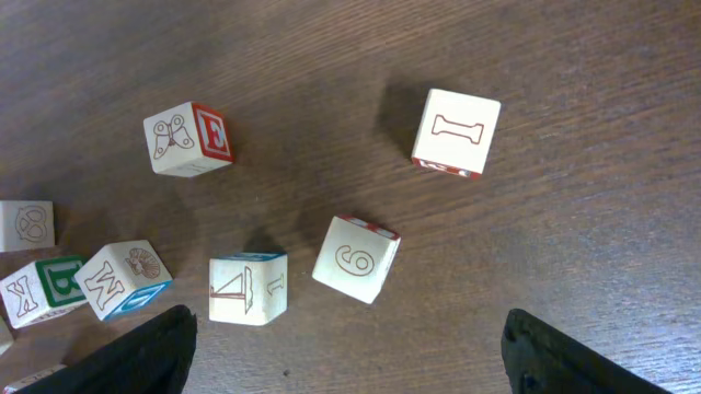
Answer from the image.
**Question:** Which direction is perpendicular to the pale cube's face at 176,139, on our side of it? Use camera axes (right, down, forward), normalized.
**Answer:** [-0.22, 0.00, -0.98]

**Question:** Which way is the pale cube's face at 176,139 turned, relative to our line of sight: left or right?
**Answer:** Left.

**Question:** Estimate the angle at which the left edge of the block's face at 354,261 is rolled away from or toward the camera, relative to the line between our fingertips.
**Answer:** Away by 12°.

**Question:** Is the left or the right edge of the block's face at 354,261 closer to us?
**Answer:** Right.

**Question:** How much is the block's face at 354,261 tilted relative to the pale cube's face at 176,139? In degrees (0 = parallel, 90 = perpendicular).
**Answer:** 2°.

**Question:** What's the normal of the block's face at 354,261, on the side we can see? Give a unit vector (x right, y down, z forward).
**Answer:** [-0.21, -0.03, -0.98]

